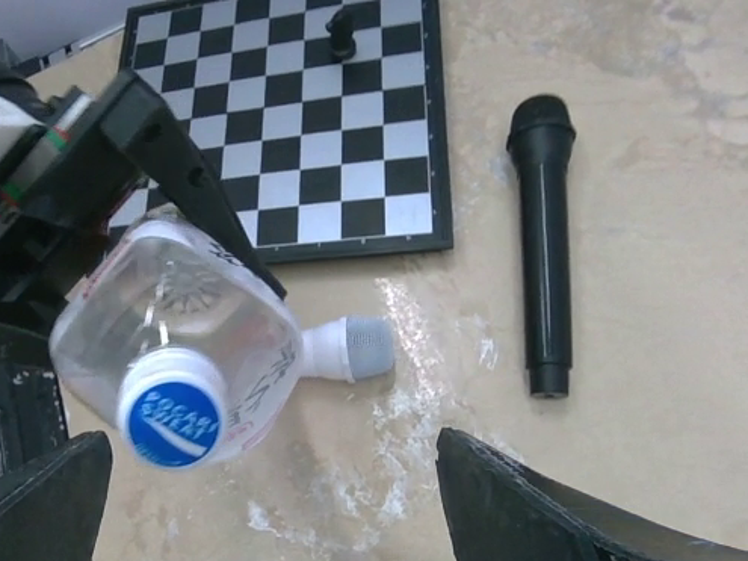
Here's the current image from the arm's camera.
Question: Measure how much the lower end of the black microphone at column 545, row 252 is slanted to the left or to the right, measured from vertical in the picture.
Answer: 3° right

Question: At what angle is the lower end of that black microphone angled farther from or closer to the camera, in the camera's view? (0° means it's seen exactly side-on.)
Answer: 25° closer

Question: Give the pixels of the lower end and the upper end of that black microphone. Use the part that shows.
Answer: column 551, row 398 and column 537, row 96

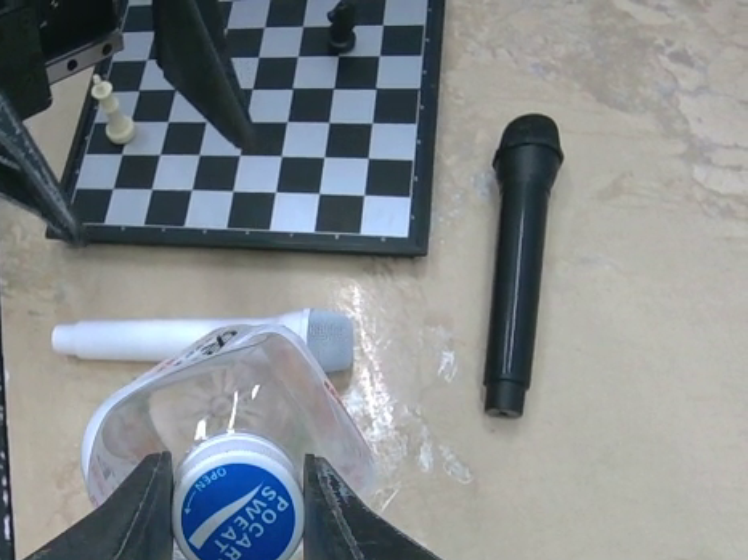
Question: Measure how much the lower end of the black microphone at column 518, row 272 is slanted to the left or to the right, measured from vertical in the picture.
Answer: 6° left

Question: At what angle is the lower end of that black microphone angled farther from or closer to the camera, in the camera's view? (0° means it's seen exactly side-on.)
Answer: 28° closer

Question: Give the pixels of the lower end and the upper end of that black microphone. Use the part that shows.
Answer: column 502, row 416 and column 535, row 114

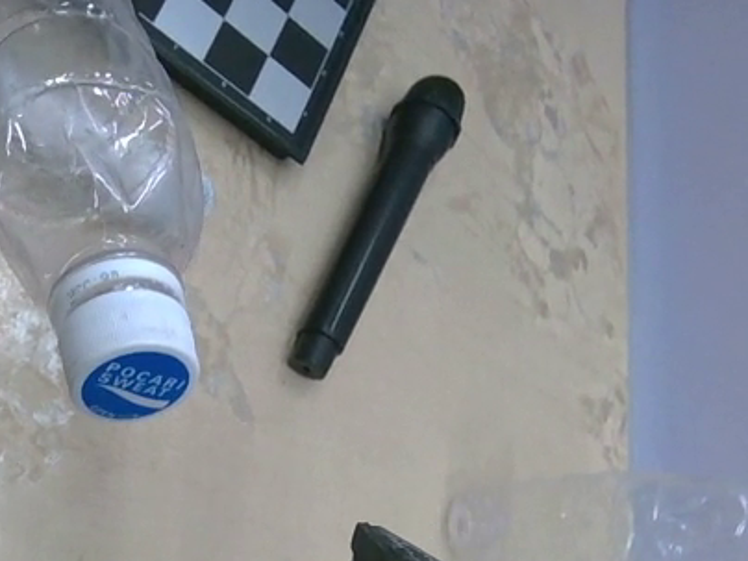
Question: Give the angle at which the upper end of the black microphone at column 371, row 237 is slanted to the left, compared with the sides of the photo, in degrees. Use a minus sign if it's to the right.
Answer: -25

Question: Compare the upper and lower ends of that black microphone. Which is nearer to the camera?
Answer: lower

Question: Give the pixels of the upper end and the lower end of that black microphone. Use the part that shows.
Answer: column 446, row 77 and column 306, row 376

